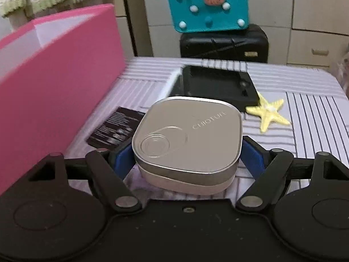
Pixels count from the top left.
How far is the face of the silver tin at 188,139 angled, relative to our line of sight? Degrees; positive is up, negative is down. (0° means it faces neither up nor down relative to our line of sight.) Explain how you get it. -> Normal (right, down, forward): [-0.11, -0.65, -0.75]
Result: 38
